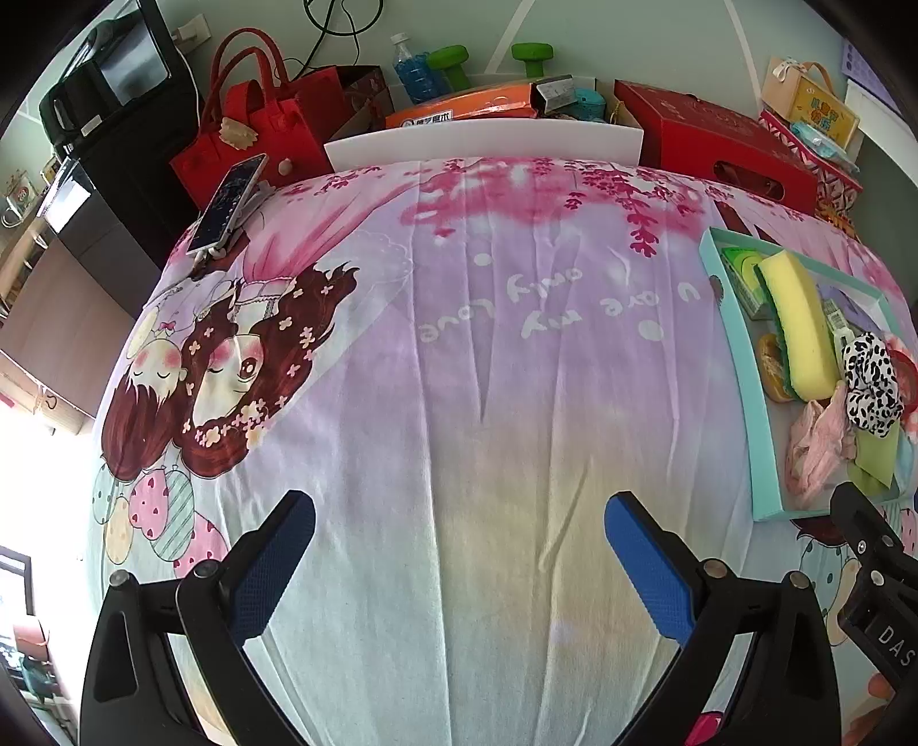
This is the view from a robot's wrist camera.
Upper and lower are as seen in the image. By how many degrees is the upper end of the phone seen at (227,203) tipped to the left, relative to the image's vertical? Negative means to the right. -30
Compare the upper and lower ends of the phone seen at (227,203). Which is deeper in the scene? the upper end
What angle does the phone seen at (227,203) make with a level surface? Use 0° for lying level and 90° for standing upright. 13°
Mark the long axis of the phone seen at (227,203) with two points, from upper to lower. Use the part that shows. (260,150) and (199,258)
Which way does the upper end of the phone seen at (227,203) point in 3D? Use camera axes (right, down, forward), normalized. (0.15, -0.95, 0.26)
